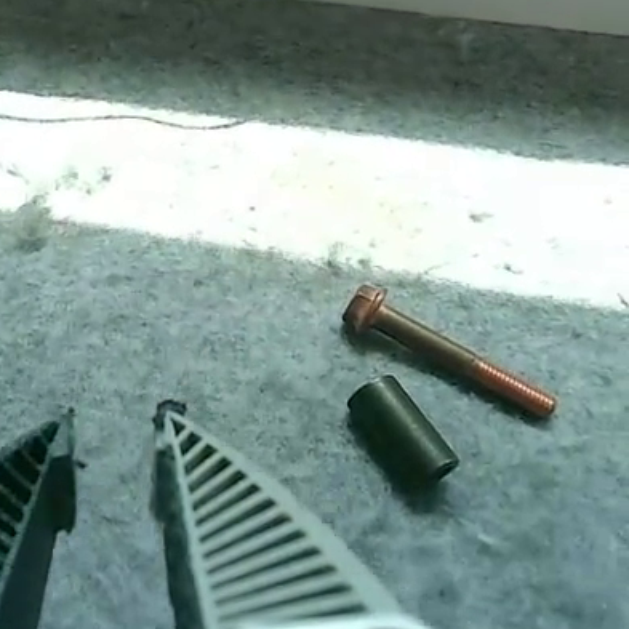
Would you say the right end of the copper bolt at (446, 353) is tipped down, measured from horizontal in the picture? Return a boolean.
True
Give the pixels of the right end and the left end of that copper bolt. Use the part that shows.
(553, 411) and (350, 300)
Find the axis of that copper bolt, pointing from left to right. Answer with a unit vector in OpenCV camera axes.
(0.86, 0.50, -0.02)
